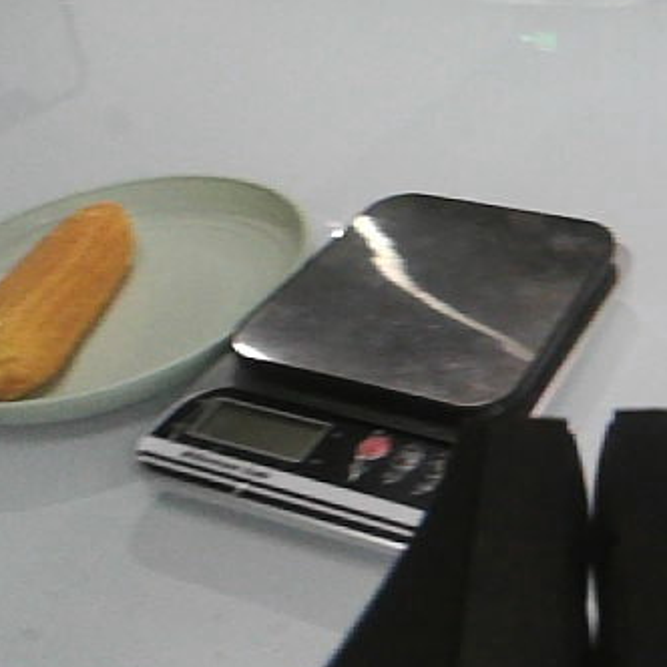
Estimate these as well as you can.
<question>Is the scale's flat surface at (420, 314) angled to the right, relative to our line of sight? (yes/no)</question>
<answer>no</answer>
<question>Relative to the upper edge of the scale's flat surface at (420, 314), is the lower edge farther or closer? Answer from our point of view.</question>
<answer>closer</answer>
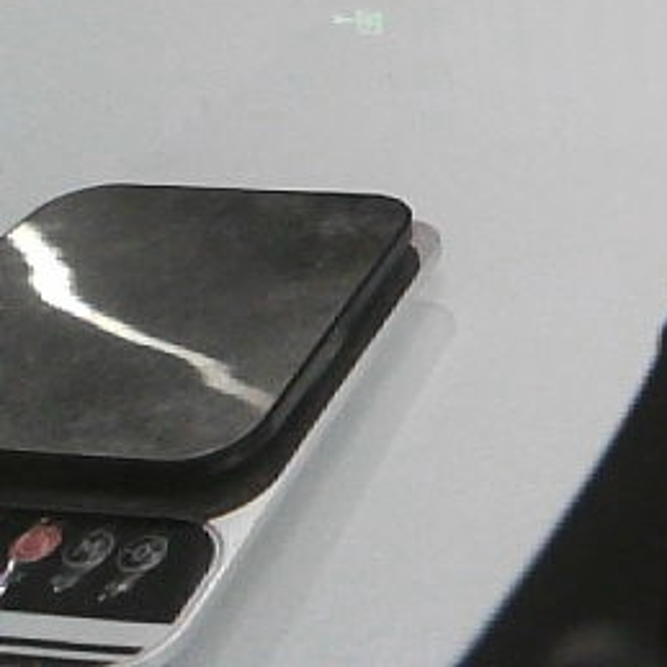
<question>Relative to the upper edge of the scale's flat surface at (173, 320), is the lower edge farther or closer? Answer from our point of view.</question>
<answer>closer</answer>
